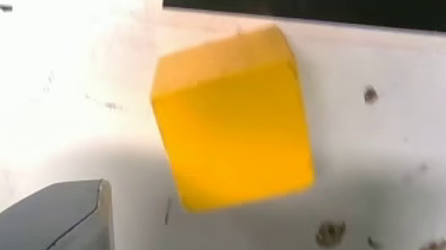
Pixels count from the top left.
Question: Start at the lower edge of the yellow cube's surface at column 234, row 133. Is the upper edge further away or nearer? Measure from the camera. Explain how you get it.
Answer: Normal (right, down, forward): (0.00, 0.37, -0.93)
Result: nearer

